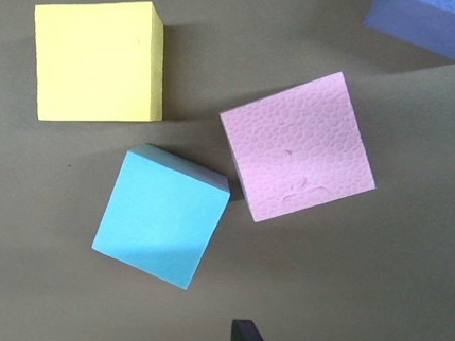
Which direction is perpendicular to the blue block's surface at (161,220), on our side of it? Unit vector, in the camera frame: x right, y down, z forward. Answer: x=0.04, y=0.13, z=-0.99
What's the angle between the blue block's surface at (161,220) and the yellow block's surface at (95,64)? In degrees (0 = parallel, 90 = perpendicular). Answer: 2 degrees
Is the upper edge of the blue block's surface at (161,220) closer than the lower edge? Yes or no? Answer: Yes
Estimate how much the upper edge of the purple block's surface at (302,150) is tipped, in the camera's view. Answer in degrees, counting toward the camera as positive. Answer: 4
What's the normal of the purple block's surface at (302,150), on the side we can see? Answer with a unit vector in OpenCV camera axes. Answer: x=0.03, y=0.12, z=-0.99
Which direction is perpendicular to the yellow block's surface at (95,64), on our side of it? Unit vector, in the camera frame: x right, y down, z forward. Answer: x=0.07, y=0.14, z=-0.99
